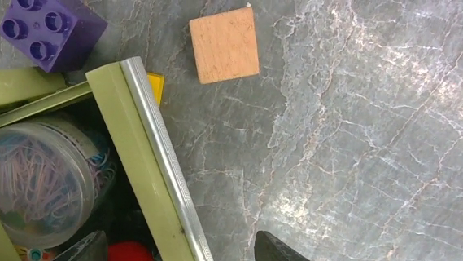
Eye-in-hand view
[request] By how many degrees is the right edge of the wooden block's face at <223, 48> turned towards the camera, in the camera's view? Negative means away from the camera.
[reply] 3
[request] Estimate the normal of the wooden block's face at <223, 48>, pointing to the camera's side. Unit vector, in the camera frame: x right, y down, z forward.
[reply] [-0.03, 0.23, -0.97]
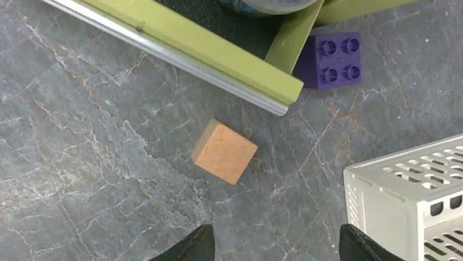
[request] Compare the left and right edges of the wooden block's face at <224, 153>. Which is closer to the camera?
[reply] Left.
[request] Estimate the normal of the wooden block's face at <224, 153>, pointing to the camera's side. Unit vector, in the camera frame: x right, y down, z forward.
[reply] [0.20, 0.12, -0.97]
